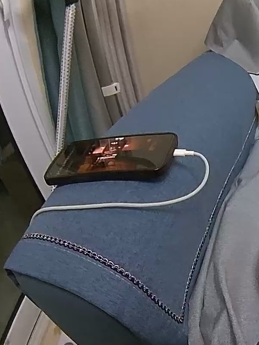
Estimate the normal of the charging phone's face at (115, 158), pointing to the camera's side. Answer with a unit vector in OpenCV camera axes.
[-0.25, -0.78, -0.58]

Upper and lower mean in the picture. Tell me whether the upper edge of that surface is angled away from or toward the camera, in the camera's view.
Away from the camera.

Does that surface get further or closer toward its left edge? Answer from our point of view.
Further.

